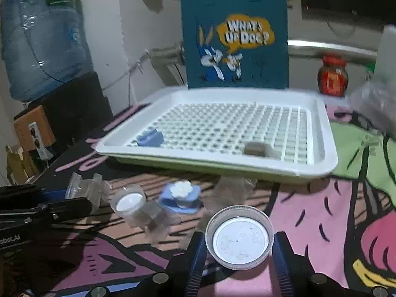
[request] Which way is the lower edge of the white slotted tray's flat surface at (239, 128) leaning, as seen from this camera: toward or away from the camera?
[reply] toward
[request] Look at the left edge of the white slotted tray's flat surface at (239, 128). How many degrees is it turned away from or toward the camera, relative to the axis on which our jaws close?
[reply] away by 4°
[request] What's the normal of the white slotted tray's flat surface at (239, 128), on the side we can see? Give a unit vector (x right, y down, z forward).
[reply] (-0.17, -0.85, -0.49)
